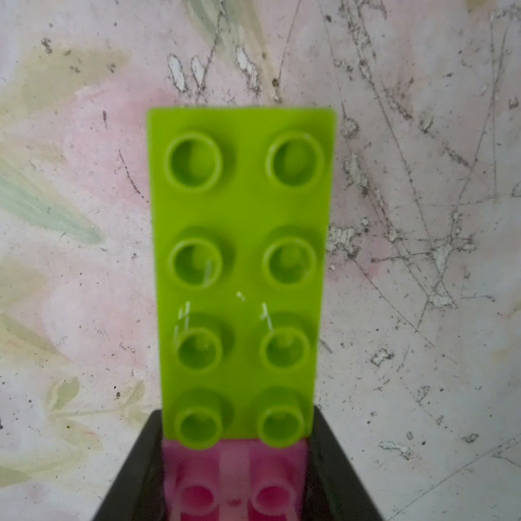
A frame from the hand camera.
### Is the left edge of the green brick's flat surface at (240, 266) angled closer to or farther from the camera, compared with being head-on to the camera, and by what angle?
Closer by 2 deg

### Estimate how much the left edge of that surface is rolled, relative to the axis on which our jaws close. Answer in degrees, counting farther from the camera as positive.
0

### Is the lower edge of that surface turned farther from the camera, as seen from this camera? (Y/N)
Y

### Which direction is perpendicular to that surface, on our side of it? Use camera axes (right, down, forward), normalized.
(0.08, 0.35, -0.93)

